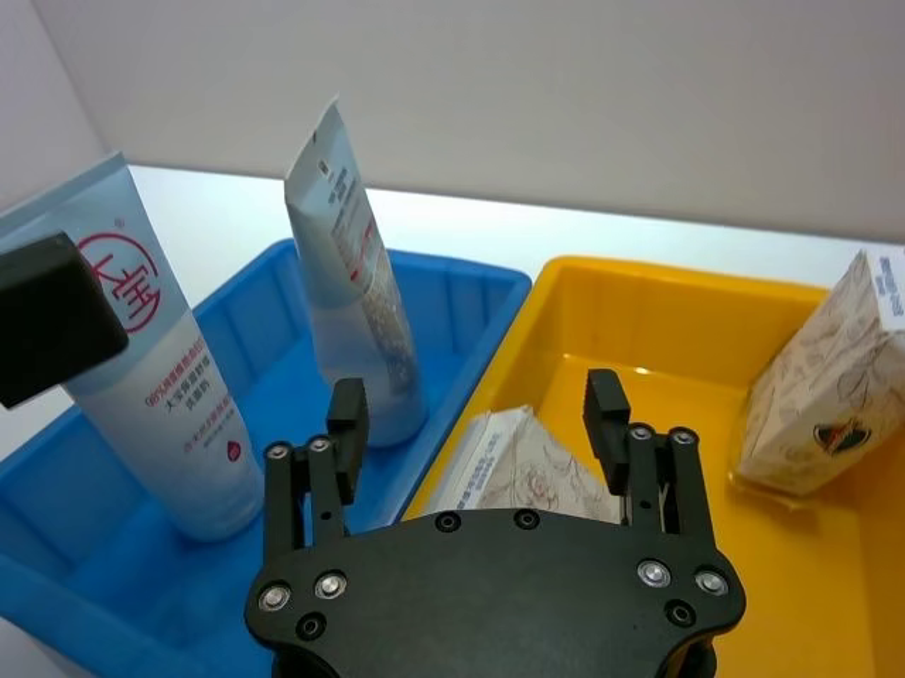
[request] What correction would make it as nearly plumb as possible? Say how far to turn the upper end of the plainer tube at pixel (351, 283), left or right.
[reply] turn it right by 2 degrees
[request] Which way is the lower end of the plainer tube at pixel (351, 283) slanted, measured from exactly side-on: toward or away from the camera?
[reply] away from the camera
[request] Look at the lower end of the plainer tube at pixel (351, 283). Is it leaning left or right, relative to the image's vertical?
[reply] right
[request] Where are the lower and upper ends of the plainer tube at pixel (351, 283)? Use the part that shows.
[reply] (402, 442) and (296, 111)
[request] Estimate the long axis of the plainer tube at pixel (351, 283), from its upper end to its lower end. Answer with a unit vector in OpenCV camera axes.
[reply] [0.13, 0.71, 0.69]
